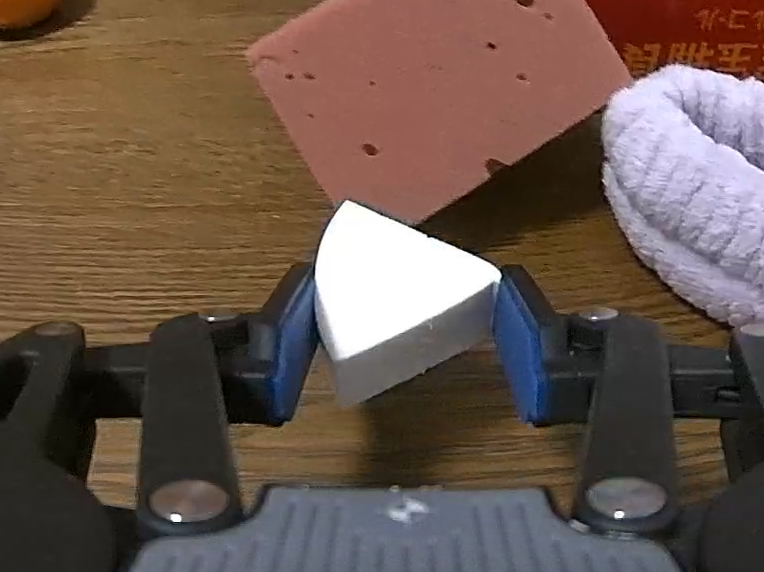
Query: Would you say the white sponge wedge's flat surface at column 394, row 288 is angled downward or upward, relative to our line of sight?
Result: Upward.
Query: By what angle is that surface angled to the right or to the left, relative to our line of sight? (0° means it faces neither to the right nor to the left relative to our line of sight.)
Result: 9° to the left.
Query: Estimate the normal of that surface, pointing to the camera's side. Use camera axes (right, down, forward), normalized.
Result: [-0.13, -0.69, -0.71]
